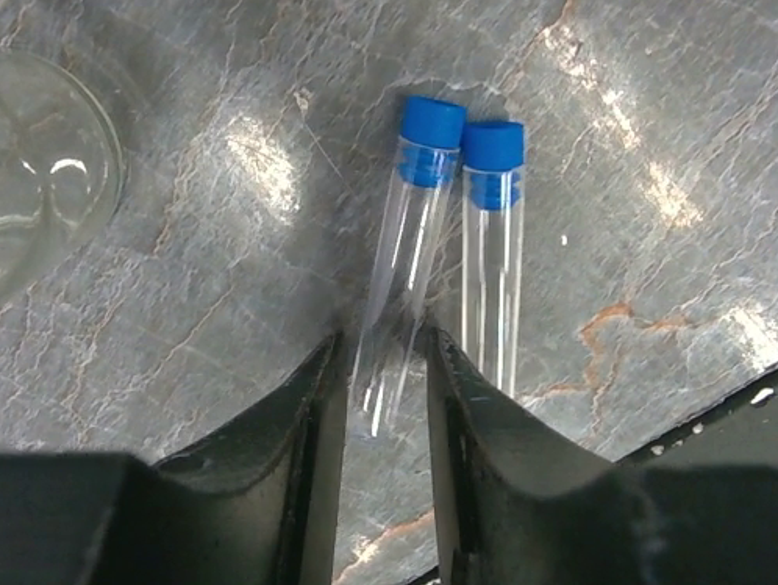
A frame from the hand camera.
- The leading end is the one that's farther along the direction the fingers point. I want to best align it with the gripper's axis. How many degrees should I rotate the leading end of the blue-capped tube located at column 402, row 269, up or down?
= Turn it down by 67°
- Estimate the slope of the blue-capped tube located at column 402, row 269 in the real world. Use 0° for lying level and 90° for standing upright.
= 6°
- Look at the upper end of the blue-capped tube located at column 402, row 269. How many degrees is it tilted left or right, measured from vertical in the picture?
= Right by 12°
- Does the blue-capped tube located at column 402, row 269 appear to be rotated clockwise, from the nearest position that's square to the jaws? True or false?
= True
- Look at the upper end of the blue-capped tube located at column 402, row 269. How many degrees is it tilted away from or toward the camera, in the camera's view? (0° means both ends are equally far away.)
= Toward the camera by 29°
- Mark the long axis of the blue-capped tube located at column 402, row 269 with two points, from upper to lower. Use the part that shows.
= column 436, row 99 and column 367, row 437
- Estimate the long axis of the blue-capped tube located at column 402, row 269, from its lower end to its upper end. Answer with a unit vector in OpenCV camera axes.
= [0.17, -0.86, -0.49]
